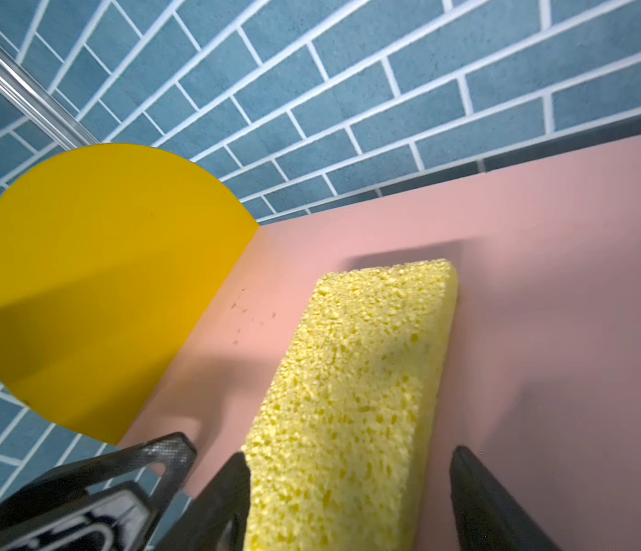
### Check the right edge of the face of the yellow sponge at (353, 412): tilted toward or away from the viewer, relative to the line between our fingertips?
toward the viewer

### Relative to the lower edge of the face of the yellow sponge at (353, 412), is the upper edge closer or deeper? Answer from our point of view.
deeper

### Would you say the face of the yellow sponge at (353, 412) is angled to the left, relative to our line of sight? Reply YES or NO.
YES

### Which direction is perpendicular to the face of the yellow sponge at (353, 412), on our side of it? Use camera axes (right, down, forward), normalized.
[-0.50, -0.64, -0.58]

